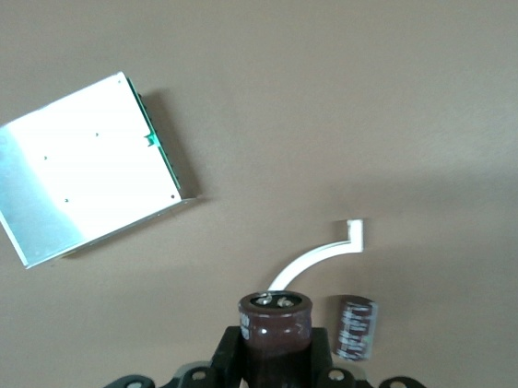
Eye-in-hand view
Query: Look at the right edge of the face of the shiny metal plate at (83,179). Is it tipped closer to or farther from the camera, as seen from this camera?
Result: closer to the camera
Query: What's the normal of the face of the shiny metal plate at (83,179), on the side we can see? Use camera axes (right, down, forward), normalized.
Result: x=-0.09, y=0.03, z=-1.00
